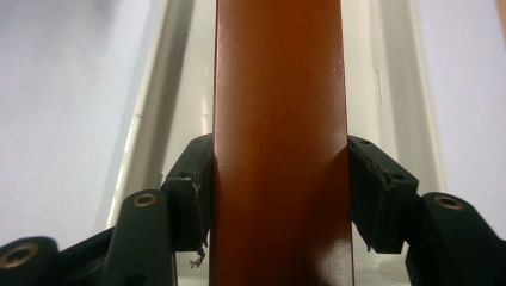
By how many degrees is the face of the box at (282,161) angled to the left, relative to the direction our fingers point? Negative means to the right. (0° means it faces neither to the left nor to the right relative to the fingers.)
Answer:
-2
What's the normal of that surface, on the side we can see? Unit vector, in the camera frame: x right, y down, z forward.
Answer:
(0.03, -0.10, -0.99)
